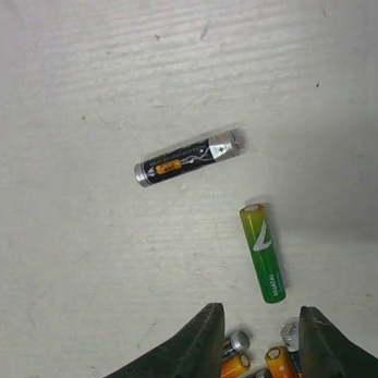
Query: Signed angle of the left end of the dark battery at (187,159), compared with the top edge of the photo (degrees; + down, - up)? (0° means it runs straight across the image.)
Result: 20
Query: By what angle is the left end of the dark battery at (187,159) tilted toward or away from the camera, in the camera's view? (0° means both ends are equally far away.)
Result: 21 degrees away.
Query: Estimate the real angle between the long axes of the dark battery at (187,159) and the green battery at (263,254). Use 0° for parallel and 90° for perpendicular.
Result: 83 degrees.
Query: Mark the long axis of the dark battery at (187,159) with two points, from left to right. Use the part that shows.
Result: (135,177) and (238,141)
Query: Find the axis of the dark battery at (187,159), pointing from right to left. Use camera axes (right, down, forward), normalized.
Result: x=-0.87, y=0.31, z=0.38
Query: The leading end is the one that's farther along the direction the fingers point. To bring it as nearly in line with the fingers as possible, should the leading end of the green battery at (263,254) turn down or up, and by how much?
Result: Turn it 64 degrees down.
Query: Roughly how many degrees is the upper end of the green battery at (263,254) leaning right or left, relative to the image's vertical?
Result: 14 degrees left.
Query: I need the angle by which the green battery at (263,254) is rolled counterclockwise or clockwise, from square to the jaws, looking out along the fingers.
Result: 15 degrees counterclockwise.
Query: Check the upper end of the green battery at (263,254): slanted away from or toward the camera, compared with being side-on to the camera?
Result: Toward.
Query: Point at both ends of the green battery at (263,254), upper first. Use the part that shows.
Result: (250,204) and (275,302)
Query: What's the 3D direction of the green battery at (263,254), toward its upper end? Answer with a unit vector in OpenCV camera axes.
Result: x=-0.28, y=-0.94, z=-0.21
